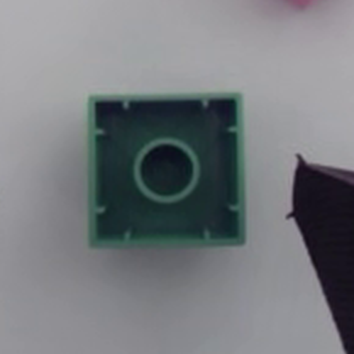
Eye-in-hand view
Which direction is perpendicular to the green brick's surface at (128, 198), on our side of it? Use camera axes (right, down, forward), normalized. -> [0.00, 0.08, -1.00]
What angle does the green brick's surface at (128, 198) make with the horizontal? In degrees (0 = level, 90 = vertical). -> 2°
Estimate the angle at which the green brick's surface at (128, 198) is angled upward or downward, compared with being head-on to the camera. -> down by 7°
